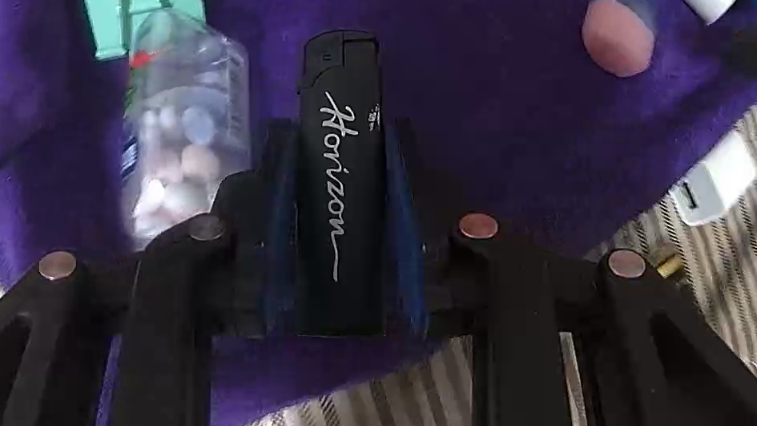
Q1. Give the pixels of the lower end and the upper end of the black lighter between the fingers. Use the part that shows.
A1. 341,335 and 340,31

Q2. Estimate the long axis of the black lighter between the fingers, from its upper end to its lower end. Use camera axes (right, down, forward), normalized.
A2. x=0.03, y=1.00, z=-0.09

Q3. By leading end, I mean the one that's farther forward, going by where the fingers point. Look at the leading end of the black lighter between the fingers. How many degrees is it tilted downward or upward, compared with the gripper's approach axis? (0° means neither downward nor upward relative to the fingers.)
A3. Up by 46°

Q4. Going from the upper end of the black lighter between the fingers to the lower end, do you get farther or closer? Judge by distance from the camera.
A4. Closer

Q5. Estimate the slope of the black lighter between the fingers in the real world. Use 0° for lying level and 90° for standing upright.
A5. 2°

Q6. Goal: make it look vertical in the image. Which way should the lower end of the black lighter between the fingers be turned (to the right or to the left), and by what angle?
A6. 0°

